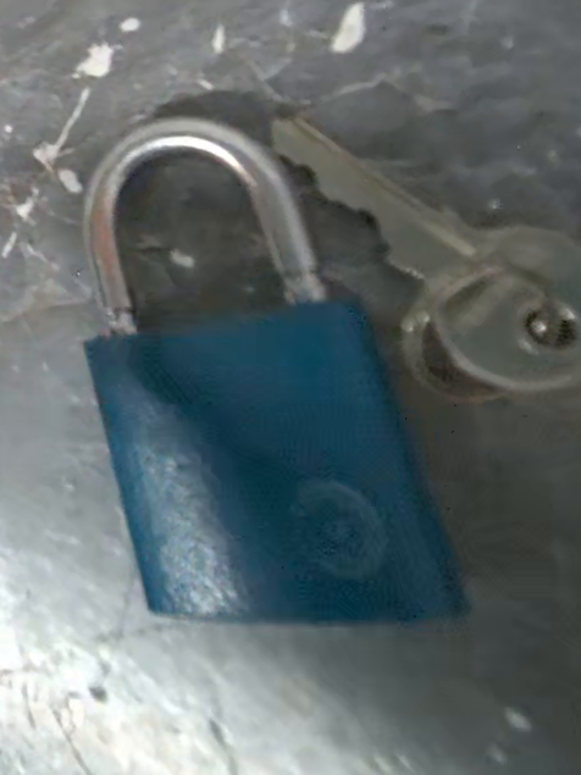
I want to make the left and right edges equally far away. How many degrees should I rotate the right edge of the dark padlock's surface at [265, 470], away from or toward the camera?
turn it away from the camera by 10 deg

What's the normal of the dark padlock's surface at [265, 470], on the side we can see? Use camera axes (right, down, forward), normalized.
(-0.15, 0.07, -0.99)

